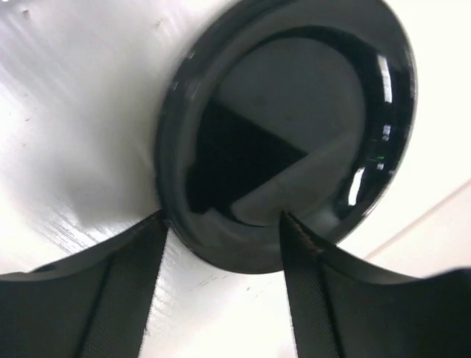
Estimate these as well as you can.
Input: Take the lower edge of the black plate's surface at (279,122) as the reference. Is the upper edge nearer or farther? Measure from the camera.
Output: nearer
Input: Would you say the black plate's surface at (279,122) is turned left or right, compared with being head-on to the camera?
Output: right
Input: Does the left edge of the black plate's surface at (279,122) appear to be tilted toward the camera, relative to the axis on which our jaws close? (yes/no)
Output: yes
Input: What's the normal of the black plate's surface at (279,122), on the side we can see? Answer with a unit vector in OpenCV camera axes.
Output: [0.40, 0.41, -0.82]
